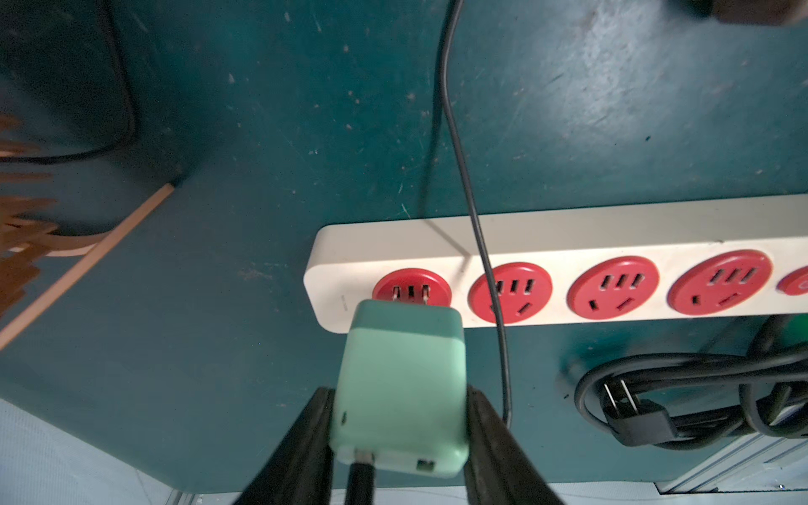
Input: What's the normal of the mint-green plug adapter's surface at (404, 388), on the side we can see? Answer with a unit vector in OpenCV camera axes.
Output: (0.02, -0.62, -0.78)
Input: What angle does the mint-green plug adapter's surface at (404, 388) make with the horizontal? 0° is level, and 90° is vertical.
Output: 78°.
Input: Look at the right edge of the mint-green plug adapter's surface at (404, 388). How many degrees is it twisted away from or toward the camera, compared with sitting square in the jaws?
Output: 1° away from the camera.
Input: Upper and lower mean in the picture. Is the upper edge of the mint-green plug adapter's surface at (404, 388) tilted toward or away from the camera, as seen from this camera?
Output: Away from the camera.
